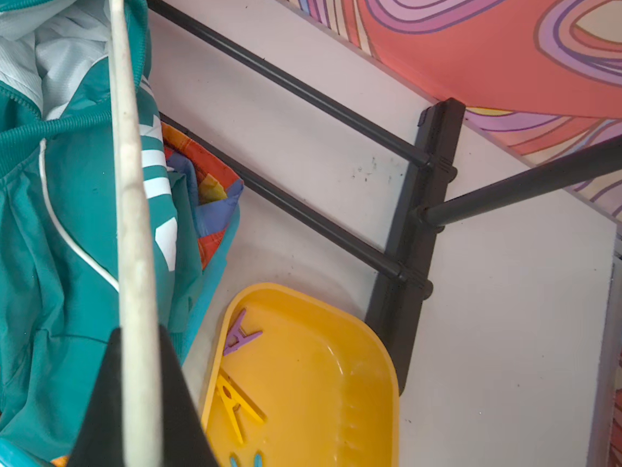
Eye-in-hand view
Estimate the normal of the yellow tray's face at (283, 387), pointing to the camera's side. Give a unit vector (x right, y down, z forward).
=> (0.46, -0.25, -0.85)
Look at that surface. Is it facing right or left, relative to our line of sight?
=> Right.
